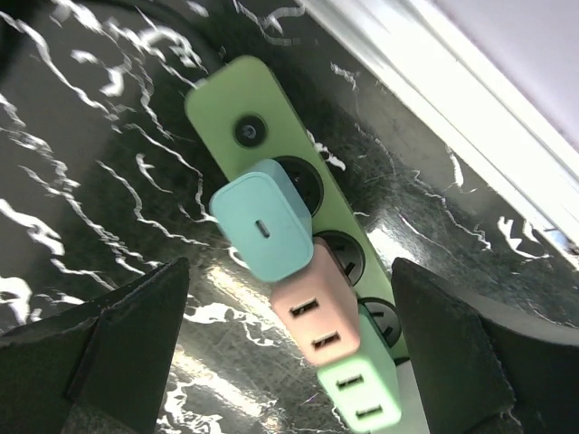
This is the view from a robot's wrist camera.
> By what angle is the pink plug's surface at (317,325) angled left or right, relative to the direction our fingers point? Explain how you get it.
Normal (right, down, forward): [-0.06, 0.30, -0.95]
Fingers: [0.00, -0.76, 0.65]
Result: left by 3°
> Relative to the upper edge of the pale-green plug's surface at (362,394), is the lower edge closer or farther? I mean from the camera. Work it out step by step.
Normal (right, down, forward): [-0.07, 0.26, -0.96]
Result: farther
